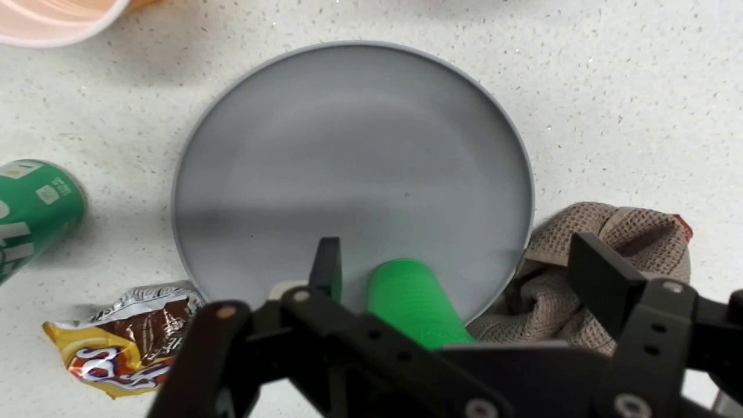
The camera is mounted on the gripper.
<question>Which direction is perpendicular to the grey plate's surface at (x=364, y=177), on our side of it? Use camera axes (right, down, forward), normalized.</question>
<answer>x=0.06, y=0.44, z=-0.90</answer>
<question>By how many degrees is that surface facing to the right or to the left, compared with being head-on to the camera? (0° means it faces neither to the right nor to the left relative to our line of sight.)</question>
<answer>To the right by 3°</answer>
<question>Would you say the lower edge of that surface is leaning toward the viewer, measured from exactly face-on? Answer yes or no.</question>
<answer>No</answer>
